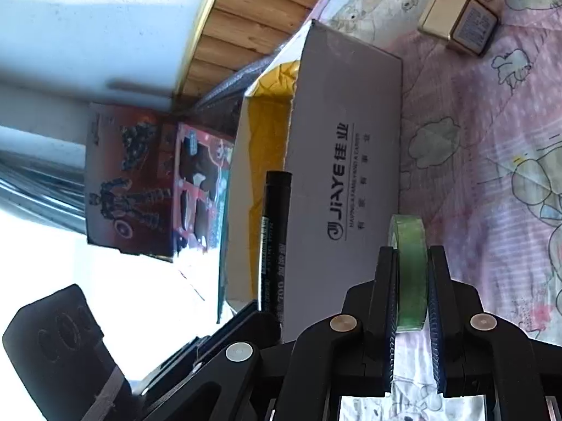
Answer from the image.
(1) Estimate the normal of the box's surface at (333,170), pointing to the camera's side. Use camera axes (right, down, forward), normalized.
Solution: [0.36, -0.05, -0.93]
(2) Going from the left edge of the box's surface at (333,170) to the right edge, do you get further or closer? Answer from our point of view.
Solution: Further
